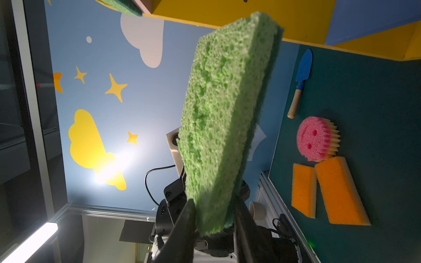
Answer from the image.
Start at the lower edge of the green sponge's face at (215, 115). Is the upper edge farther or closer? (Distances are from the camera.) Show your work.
Normal (right, down, forward): x=-0.86, y=-0.10, z=-0.51
Result: farther
